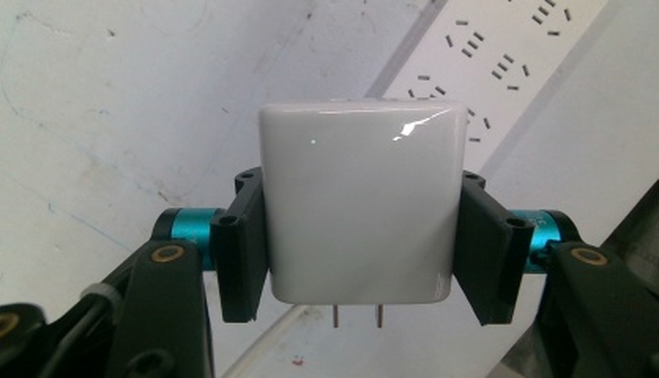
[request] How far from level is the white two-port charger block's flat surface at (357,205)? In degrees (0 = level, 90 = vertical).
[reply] 7°
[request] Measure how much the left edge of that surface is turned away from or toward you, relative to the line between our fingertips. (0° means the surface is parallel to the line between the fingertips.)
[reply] Away from me by 2°
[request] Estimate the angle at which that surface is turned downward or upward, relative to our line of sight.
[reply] Downward by 20°
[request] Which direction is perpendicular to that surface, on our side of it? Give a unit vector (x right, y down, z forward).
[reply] (-0.02, 0.29, -0.96)
